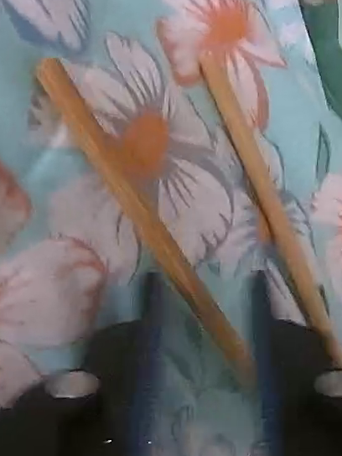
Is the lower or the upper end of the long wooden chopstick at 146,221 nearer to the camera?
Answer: the upper end
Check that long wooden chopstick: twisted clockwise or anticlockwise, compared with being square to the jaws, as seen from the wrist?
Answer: anticlockwise
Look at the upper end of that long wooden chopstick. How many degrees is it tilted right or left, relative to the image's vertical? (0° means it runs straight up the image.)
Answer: 34 degrees left
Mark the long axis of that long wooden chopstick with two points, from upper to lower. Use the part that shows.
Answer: 42,60 and 256,377
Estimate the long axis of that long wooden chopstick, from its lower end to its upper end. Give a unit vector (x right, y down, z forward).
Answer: x=-0.50, y=-0.77, z=-0.40
